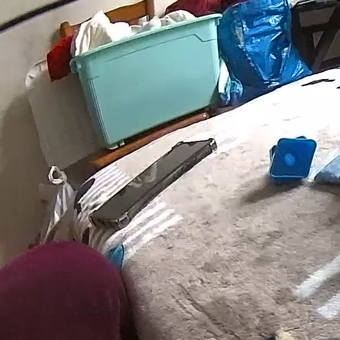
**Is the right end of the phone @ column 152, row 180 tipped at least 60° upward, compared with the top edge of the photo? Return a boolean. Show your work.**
Ends: right column 212, row 136; left column 97, row 229
Result: false

